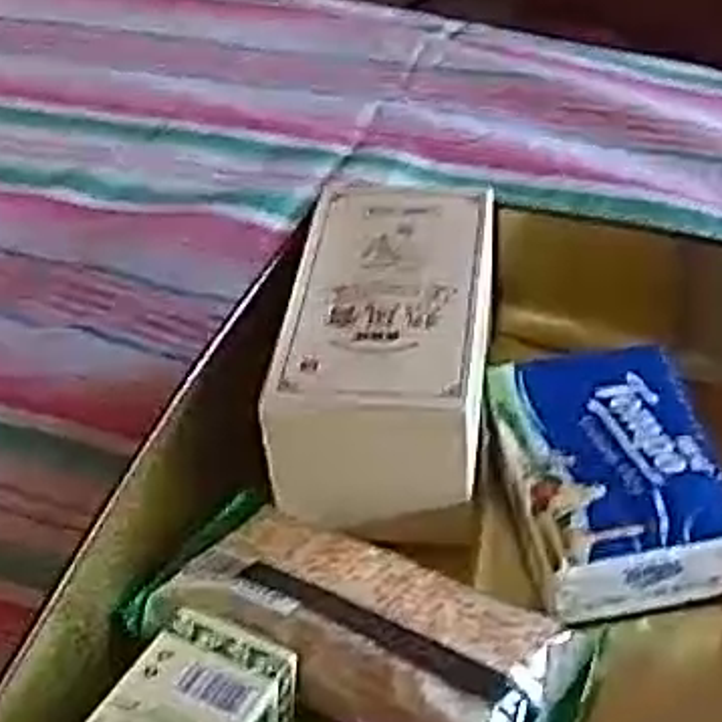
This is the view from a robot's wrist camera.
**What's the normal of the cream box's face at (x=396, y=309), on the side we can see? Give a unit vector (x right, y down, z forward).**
(-0.09, -0.75, -0.66)

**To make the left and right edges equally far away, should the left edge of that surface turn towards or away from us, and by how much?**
turn it towards us by 6 deg

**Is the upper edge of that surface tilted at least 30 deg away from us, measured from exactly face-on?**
yes

